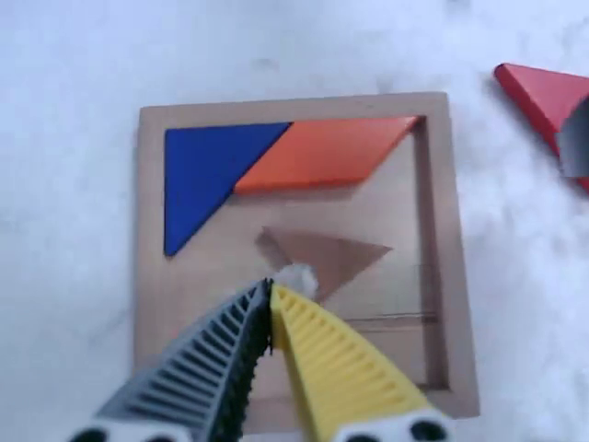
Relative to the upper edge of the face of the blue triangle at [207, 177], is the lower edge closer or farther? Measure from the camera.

closer

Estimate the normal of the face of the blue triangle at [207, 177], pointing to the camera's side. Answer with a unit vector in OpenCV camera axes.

(0.01, -0.17, -0.99)

